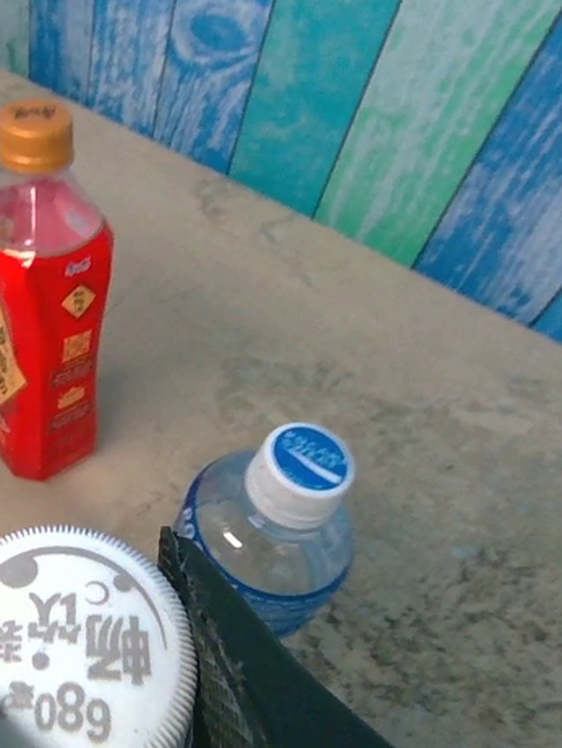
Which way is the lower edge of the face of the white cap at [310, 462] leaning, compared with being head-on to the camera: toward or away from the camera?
Toward the camera.
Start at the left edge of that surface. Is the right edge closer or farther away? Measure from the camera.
Farther away.
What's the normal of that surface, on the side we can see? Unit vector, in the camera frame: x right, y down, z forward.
[0.26, -0.62, -0.74]
